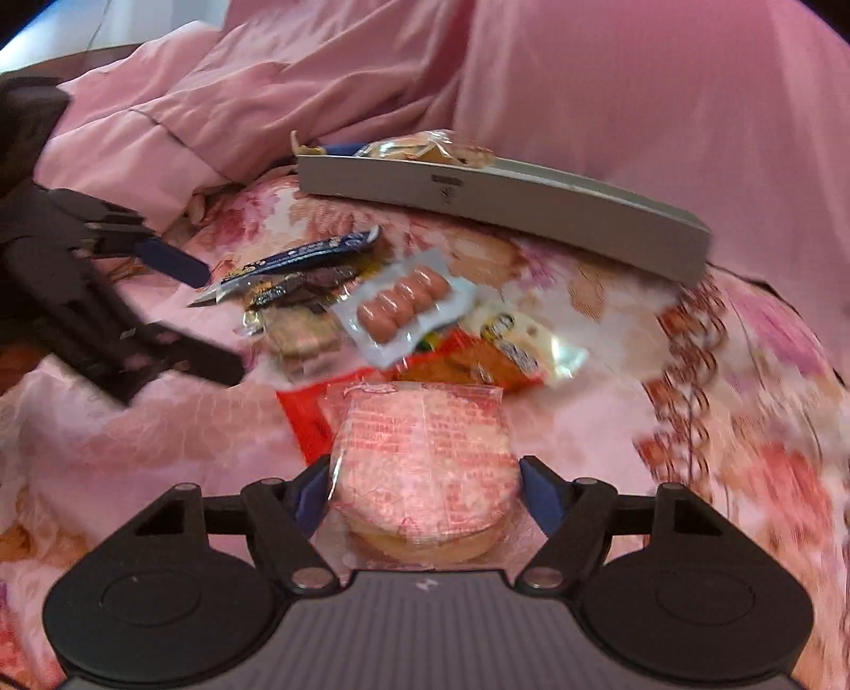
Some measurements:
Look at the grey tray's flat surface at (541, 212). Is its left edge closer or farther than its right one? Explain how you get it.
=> Normal (right, down, forward): (-0.54, 0.50, -0.68)
Result: farther
